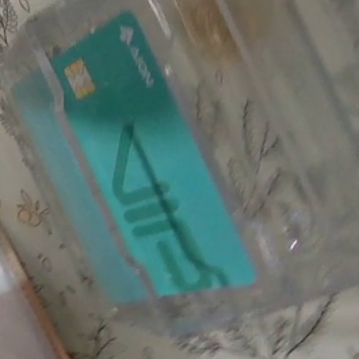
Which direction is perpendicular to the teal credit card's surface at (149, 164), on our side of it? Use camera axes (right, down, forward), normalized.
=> (-0.45, 0.33, -0.83)
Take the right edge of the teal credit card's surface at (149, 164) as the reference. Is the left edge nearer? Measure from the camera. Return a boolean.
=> False
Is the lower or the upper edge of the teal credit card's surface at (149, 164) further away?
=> Lower.
